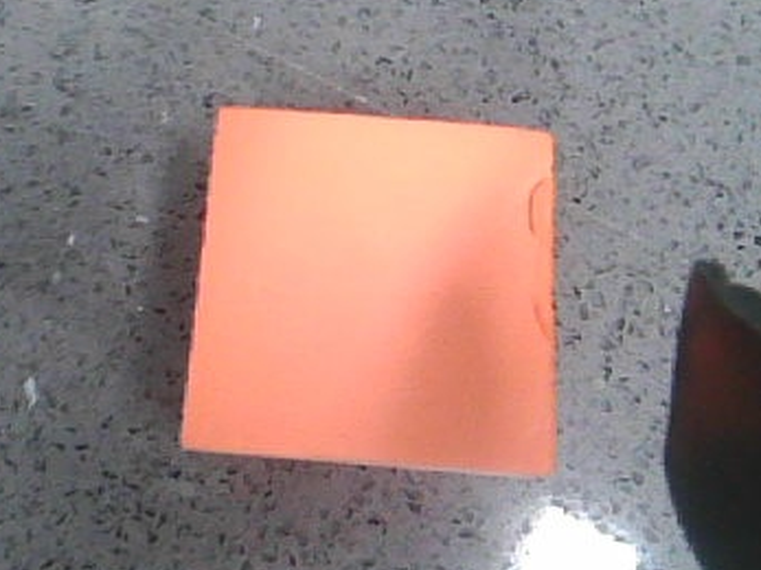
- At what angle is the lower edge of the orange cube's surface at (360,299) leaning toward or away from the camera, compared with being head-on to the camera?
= toward by 9°
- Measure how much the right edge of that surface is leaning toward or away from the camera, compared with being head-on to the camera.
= away by 4°
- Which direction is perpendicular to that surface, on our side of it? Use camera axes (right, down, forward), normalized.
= [0.08, -0.17, -0.98]
